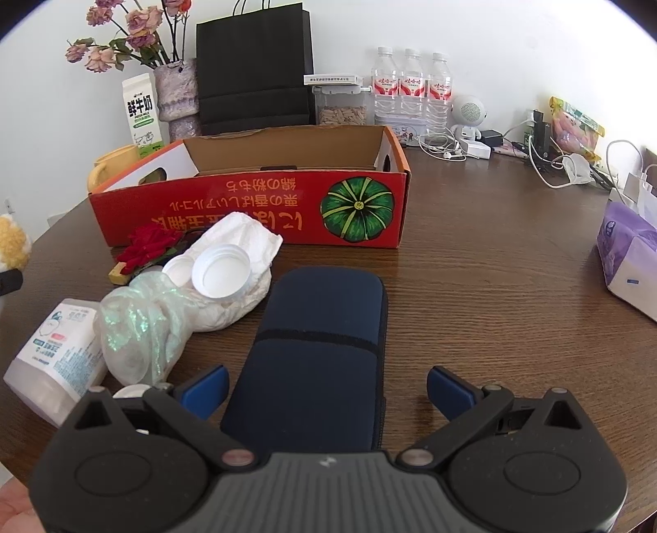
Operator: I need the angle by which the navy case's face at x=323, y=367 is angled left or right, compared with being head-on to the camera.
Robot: left by 2°
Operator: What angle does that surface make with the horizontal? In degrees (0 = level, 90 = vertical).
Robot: 1°
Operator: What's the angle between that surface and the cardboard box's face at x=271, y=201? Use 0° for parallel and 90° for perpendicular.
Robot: 89°
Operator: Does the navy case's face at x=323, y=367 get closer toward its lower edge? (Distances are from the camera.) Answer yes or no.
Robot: yes
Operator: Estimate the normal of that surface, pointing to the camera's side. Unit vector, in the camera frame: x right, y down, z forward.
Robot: x=-0.01, y=-0.80, z=-0.60
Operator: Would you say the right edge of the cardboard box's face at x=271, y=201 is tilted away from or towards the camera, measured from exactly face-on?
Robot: towards the camera
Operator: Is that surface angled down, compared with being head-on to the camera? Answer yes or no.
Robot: yes
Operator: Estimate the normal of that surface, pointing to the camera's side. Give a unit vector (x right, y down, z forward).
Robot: x=-0.09, y=0.61, z=-0.78
